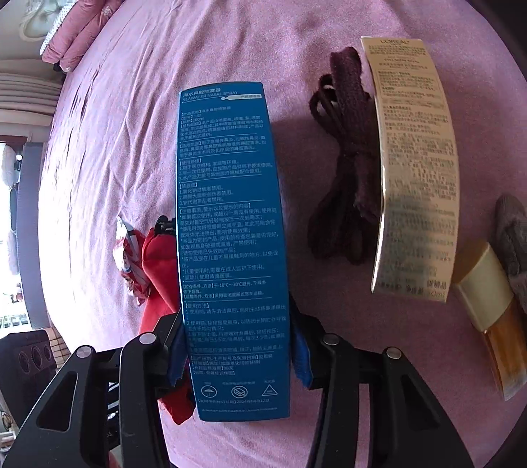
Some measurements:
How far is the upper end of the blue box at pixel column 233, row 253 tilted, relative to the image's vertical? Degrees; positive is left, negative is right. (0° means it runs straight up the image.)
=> 4
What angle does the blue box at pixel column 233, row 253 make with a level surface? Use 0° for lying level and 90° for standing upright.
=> 4°.
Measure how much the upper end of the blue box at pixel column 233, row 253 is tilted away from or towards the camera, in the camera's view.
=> 3° away from the camera.
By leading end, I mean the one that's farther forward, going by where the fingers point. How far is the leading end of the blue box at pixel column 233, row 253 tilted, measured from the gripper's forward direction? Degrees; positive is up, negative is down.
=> 71
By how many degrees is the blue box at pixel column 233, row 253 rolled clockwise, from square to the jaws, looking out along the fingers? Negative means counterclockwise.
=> -4
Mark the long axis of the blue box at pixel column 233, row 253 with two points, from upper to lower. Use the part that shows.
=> column 223, row 82 and column 246, row 422
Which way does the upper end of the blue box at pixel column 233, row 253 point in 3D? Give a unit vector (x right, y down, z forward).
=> x=-0.08, y=-0.99, z=0.10
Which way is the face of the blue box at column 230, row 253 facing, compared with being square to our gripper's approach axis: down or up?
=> Up.
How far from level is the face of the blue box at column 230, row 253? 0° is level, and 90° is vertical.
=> 30°.
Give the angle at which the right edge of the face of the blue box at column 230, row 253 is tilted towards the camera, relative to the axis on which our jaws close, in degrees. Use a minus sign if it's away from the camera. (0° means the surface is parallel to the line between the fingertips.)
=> 4
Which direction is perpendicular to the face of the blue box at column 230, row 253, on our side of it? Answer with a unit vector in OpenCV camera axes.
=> x=0.05, y=-0.10, z=-0.99
